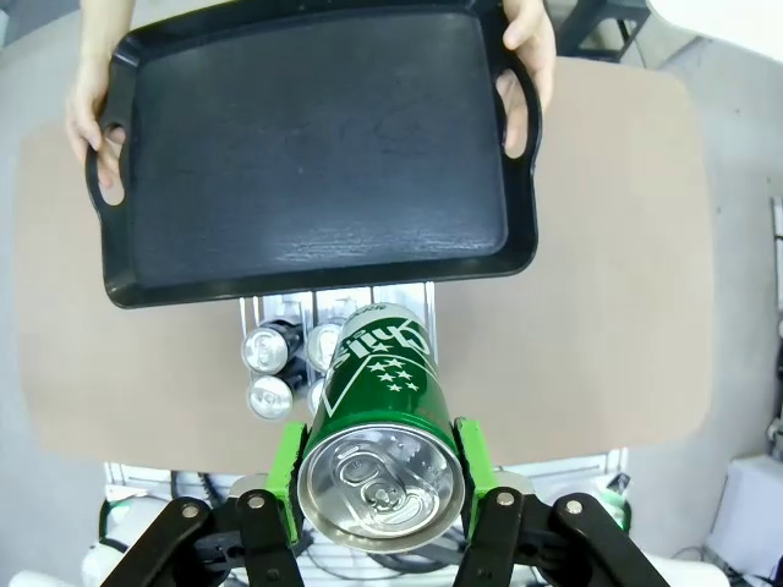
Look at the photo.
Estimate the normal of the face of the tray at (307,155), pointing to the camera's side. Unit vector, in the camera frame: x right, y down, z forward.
x=0.01, y=0.03, z=-1.00

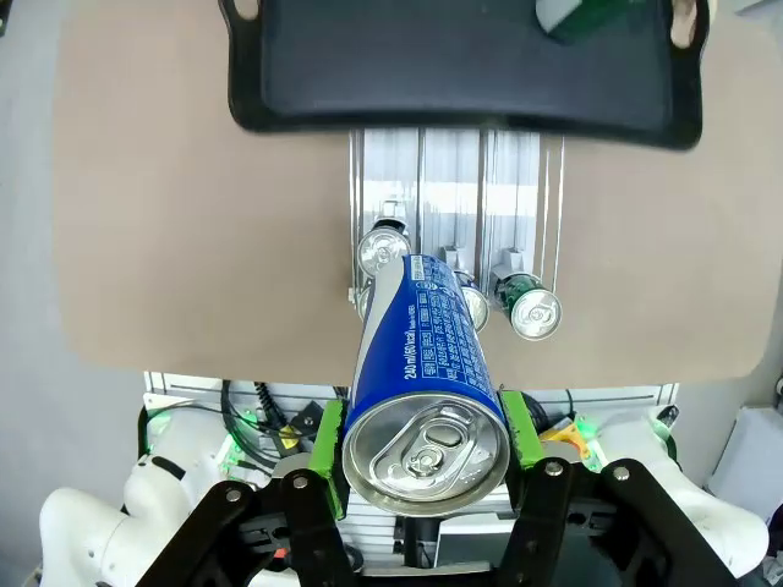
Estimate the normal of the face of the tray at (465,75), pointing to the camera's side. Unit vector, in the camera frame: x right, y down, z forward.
x=-0.01, y=0.36, z=-0.93

